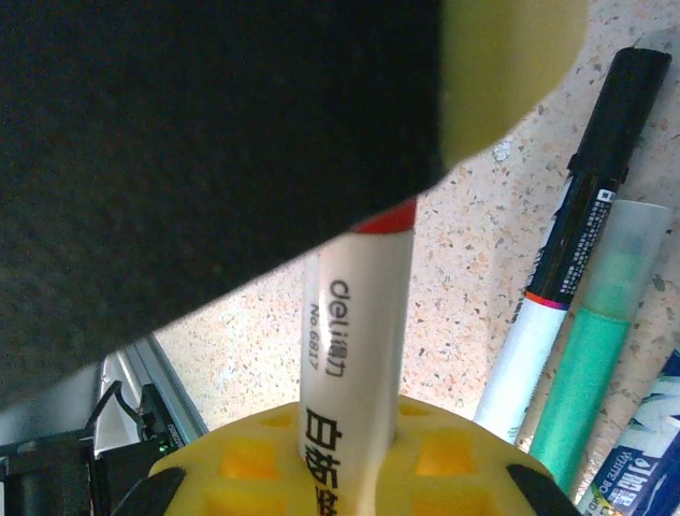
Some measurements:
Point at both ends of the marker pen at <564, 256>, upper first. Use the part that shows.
<648, 49> and <492, 432>
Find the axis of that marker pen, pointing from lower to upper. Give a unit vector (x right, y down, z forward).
[0.24, -0.94, -0.26]
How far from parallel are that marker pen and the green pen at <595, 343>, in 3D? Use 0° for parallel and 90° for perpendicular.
4 degrees
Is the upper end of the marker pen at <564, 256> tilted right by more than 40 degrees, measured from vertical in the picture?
nope
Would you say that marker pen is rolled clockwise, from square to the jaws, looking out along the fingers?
yep
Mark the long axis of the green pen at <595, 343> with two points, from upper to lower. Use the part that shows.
<644, 203> and <545, 481>
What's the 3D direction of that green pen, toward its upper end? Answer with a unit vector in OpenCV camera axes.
[0.20, -0.96, -0.20]
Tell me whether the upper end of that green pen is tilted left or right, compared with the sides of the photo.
right
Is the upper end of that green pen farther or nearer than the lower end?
nearer
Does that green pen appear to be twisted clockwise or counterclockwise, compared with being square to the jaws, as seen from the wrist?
clockwise
